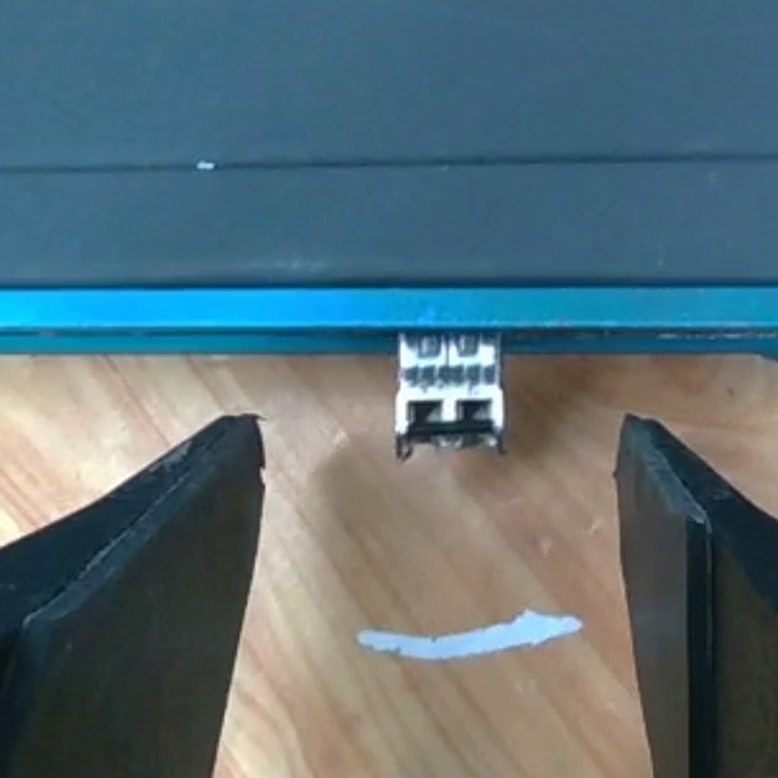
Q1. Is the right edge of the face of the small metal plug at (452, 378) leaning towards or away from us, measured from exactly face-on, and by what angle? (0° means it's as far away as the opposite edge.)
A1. towards us by 3 deg

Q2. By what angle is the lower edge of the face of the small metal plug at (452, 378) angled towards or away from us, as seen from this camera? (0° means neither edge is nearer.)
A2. away from us by 1 deg

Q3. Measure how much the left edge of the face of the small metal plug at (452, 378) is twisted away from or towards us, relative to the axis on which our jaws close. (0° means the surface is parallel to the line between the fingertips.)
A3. away from us by 1 deg

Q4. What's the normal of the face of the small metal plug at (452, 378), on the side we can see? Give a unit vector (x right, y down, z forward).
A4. x=-0.10, y=0.03, z=-0.99

